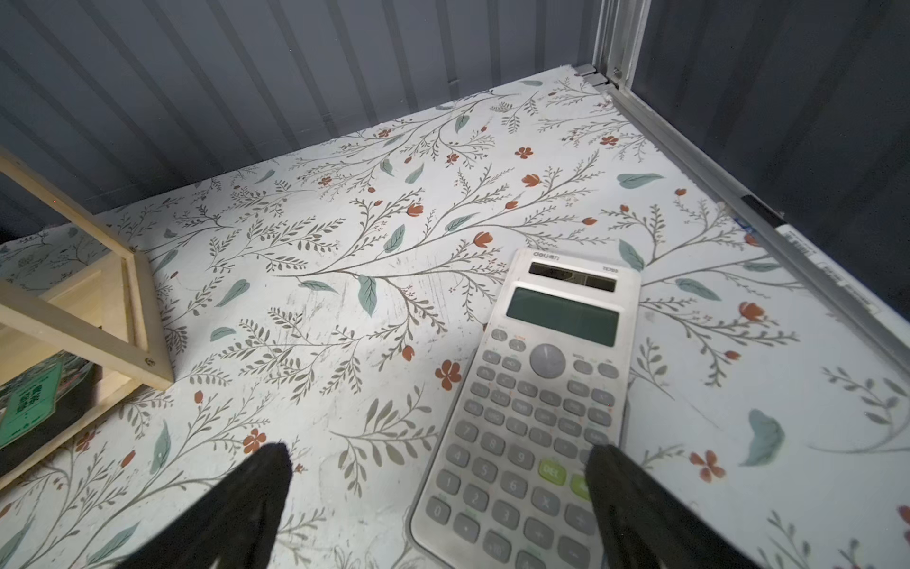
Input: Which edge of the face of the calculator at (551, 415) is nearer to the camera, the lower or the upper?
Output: Lower.
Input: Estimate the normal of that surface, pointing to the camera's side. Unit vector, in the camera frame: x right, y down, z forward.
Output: x=-0.10, y=-0.59, z=-0.80
